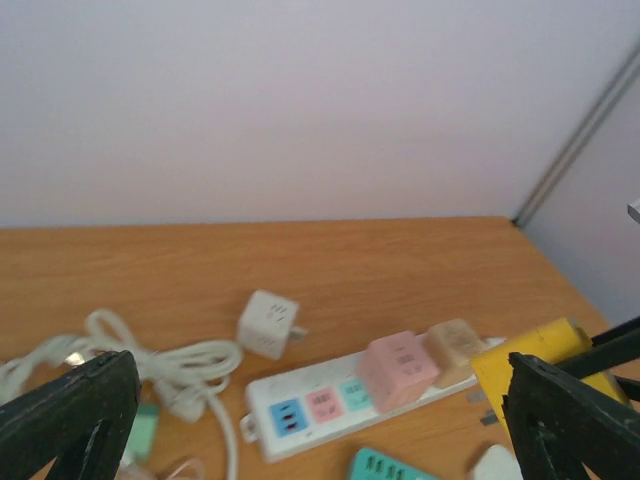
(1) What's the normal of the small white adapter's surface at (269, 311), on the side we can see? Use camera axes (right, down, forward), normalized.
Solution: x=0.22, y=-0.74, z=-0.64
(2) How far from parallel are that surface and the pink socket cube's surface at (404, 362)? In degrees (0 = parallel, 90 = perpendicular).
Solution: 1 degree
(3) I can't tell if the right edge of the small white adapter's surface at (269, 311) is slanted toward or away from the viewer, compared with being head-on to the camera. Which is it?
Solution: away from the viewer
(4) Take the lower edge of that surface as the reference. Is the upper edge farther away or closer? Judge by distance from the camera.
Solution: farther away
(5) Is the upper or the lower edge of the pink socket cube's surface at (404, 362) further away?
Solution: the upper edge
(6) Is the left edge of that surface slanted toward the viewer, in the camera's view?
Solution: yep
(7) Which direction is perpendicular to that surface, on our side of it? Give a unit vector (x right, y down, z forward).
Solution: x=0.23, y=-0.73, z=-0.65
